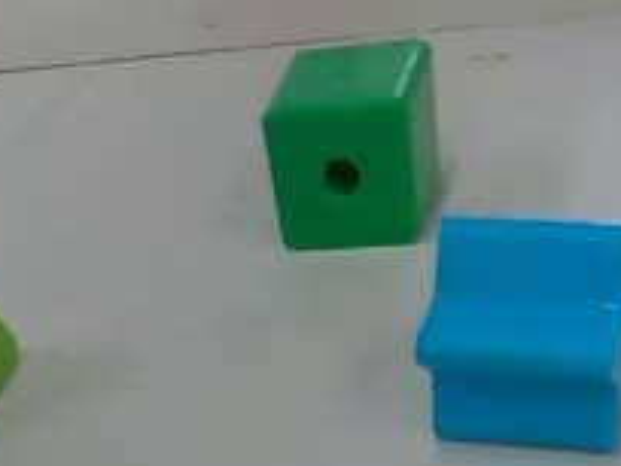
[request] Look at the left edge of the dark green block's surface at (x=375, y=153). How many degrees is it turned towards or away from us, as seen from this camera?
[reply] Away by 9 deg.
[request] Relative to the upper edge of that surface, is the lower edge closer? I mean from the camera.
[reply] No.
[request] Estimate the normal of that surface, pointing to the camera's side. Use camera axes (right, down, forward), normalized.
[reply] x=-0.18, y=0.37, z=-0.91
